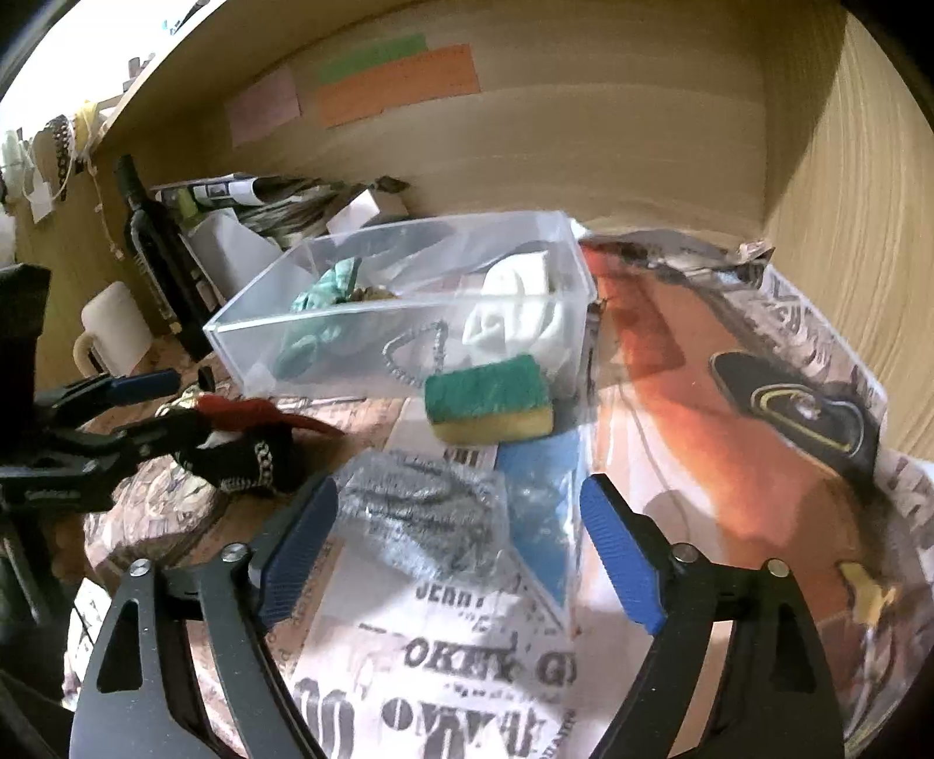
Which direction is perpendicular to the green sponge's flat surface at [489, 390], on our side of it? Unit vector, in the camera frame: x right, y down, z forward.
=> (-0.17, -0.65, -0.74)
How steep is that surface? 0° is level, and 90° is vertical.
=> 12°
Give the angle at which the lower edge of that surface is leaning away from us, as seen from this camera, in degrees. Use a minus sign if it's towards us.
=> -39
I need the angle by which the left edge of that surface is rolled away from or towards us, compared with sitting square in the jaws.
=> 11° away from us
